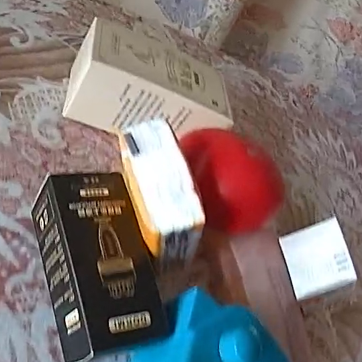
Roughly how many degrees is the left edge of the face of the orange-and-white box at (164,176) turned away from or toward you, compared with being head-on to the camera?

Toward me by 2 degrees

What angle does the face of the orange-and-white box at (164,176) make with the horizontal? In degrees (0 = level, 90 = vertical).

31 degrees

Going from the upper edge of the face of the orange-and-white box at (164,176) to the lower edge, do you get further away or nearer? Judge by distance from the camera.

Nearer

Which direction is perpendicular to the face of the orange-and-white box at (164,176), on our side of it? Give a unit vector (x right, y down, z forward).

x=0.08, y=-0.40, z=-0.91

